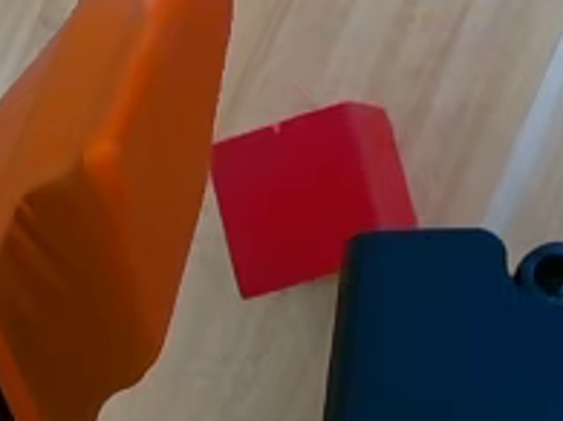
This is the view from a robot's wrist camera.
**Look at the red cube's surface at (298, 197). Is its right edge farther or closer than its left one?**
Closer.

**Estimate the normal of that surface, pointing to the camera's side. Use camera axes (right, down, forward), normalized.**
x=-0.36, y=0.09, z=-0.93

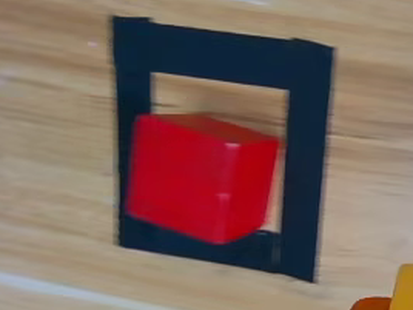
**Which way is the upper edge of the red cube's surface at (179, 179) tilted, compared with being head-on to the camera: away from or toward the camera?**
Toward the camera.

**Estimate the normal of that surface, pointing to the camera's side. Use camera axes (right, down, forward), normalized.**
x=-0.53, y=0.13, z=-0.84

